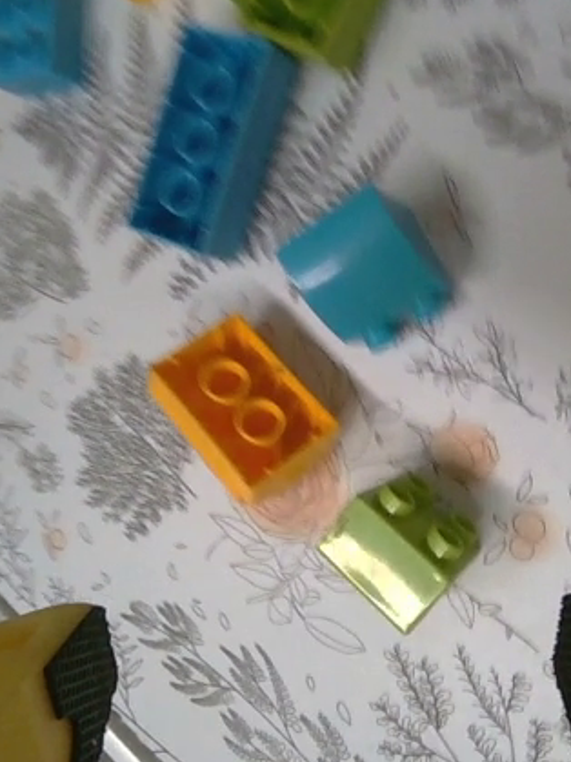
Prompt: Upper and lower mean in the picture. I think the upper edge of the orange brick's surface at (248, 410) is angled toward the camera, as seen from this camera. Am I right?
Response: No

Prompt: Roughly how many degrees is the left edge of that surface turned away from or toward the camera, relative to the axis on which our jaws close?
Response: Toward the camera by 8 degrees

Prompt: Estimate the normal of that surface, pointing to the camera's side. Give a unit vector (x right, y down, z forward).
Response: x=0.08, y=-0.45, z=-0.89

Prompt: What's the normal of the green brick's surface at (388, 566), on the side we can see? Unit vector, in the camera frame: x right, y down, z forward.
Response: x=-0.47, y=0.01, z=-0.88

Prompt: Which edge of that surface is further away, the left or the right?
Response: The left edge

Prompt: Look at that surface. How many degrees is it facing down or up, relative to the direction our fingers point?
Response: Up by 26 degrees

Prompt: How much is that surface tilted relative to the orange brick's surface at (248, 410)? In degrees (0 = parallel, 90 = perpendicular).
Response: 42 degrees

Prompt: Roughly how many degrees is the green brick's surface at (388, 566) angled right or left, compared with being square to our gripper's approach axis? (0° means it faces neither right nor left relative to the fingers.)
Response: Left by 27 degrees

